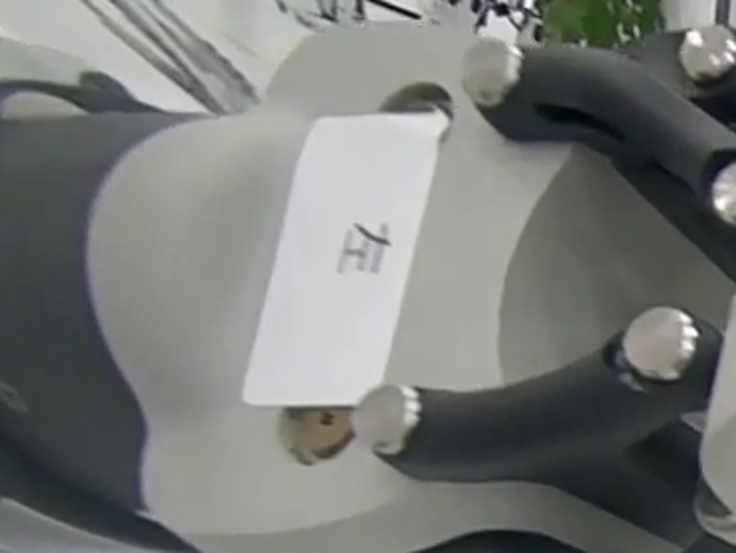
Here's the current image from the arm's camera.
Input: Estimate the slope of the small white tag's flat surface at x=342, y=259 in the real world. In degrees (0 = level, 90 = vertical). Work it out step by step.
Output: Normal (right, down, forward): [-0.74, -0.46, -0.49]
Up: [0.10, -0.97, -0.22]
Result: 61°
